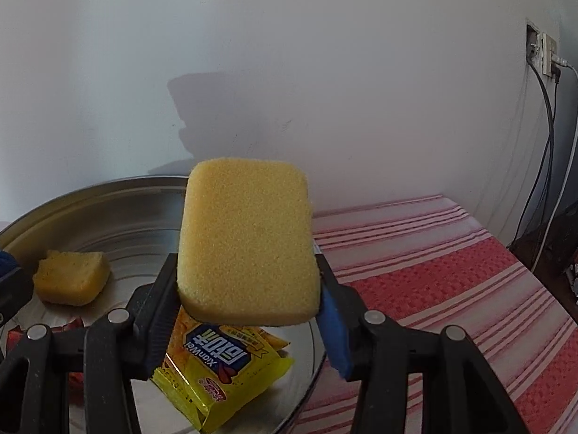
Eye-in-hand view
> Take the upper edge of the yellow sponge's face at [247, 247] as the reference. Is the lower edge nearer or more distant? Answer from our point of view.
Nearer.
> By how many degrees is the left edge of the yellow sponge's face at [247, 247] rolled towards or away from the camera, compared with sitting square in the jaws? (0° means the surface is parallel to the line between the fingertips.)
1° towards.
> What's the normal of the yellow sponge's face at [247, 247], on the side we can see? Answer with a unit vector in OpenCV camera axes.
x=0.17, y=-0.42, z=-0.89
